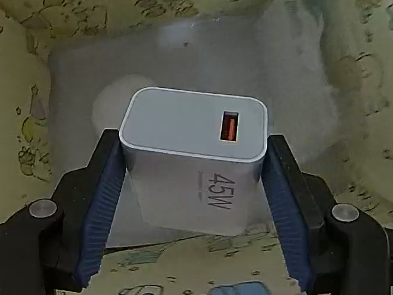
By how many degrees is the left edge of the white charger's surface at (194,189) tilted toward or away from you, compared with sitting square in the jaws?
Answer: Away by 8°
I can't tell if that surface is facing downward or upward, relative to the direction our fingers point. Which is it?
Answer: Down
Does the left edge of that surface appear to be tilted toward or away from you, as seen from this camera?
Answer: Away
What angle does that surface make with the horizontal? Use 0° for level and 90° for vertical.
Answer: 54°
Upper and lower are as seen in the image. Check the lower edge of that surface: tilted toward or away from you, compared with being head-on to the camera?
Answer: Away
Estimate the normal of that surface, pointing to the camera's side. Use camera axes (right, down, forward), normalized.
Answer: (-0.12, 0.78, -0.61)
